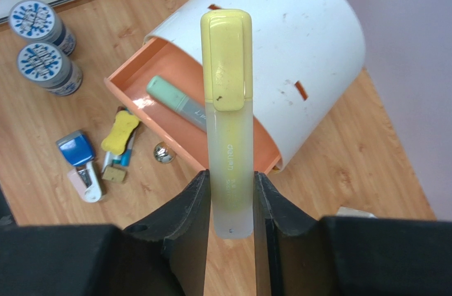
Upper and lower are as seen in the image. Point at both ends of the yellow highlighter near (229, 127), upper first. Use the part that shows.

(225, 9) and (232, 238)

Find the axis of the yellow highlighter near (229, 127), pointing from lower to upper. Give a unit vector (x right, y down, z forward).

x=-0.03, y=-0.94, z=-0.34

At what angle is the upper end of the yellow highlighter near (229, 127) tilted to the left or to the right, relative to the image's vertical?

to the left by 2°

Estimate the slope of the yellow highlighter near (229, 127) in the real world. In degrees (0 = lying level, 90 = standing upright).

24°

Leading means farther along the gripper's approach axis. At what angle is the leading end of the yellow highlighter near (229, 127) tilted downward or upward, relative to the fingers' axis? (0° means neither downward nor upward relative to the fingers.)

upward by 59°

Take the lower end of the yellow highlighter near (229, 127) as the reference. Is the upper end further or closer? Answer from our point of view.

closer

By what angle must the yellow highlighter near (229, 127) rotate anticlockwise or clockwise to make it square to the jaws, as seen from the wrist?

turn it clockwise by 1°

